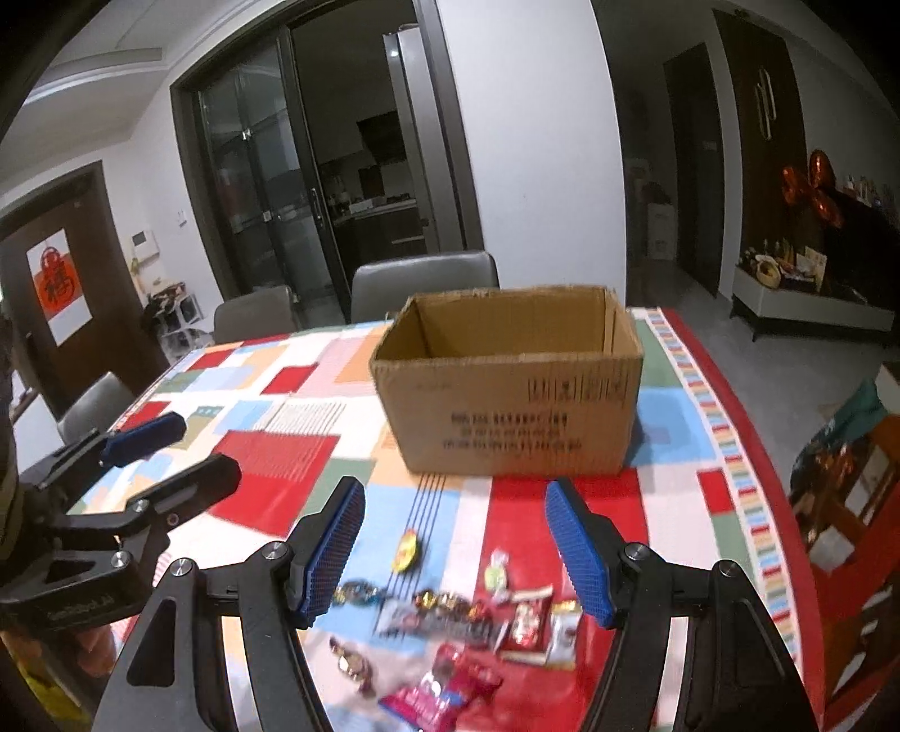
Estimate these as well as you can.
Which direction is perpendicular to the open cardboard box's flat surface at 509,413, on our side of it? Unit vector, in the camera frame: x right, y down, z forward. (-0.21, 0.58, -0.79)
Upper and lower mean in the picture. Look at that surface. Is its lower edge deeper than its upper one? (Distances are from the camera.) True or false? True
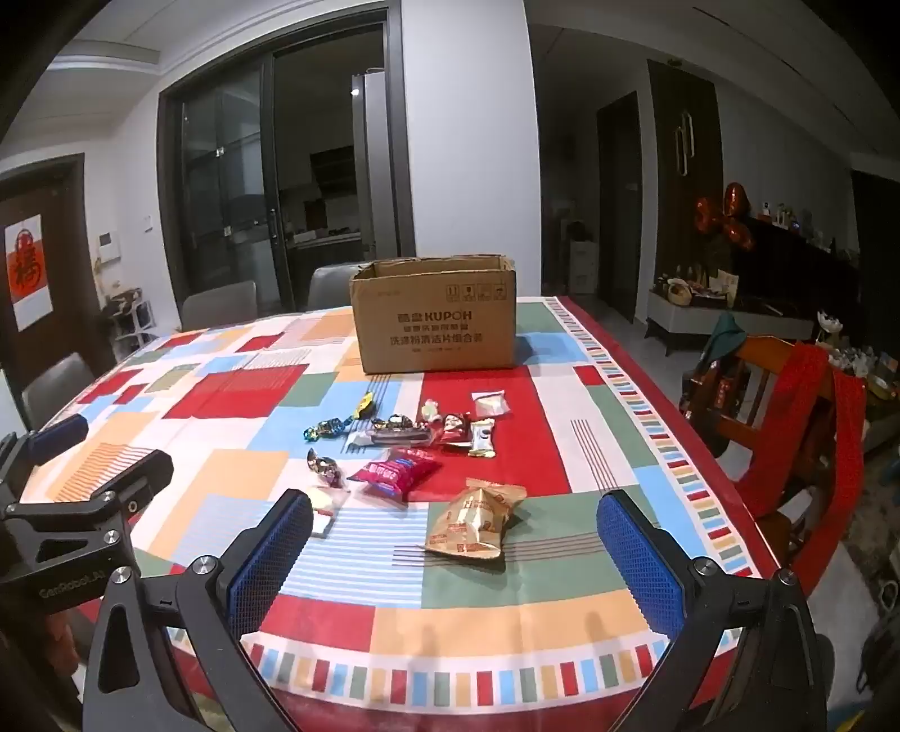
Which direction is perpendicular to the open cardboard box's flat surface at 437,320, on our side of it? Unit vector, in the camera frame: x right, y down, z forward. (-0.04, 0.47, -0.88)
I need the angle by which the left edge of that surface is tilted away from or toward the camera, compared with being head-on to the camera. 4 degrees away
